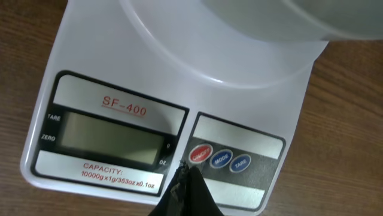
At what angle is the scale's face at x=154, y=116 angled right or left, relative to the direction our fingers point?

16° right

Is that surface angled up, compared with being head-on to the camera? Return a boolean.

false

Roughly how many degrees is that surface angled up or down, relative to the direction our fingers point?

19° up

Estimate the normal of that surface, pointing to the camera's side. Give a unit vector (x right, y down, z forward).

(0.26, 0.13, -0.96)

